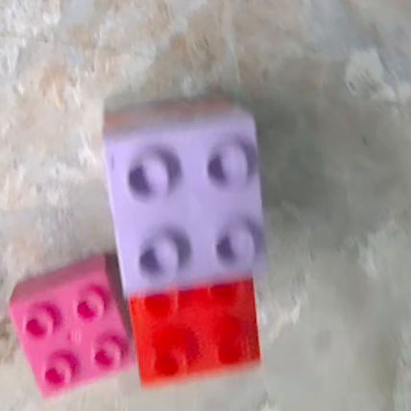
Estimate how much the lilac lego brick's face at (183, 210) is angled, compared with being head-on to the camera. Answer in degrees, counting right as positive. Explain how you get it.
Normal (right, down, forward): (0.12, 0.36, -0.93)
Result: 6
